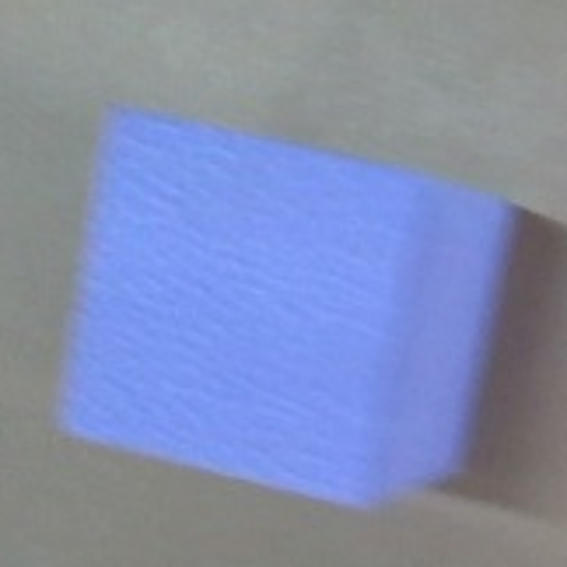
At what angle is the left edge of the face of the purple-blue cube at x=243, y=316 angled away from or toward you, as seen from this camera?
24° away
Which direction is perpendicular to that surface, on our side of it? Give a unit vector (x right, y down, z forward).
[-0.39, 0.01, -0.92]
